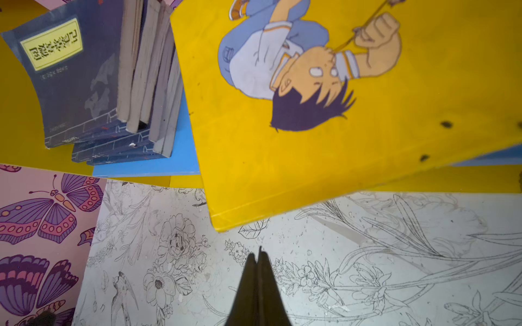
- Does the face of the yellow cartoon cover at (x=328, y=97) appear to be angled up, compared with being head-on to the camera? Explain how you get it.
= Normal (right, down, forward): x=-0.42, y=-0.11, z=-0.90
Result: yes
